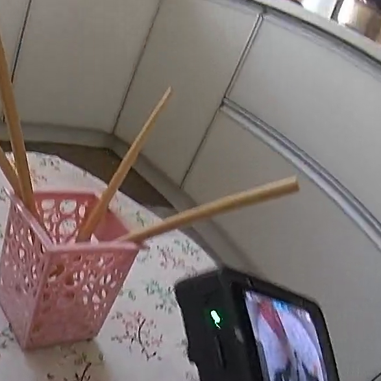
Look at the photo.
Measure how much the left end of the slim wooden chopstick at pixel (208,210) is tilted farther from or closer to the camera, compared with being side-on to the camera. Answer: Farther by 17 degrees
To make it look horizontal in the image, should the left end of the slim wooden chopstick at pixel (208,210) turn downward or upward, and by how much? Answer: Turn it up by 19 degrees
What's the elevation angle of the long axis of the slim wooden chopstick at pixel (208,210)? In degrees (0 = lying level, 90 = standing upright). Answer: 54 degrees
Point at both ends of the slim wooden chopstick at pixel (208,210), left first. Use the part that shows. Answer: (117,244) and (298,183)
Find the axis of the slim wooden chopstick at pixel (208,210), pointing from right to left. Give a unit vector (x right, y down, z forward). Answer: [-0.87, 0.39, 0.30]
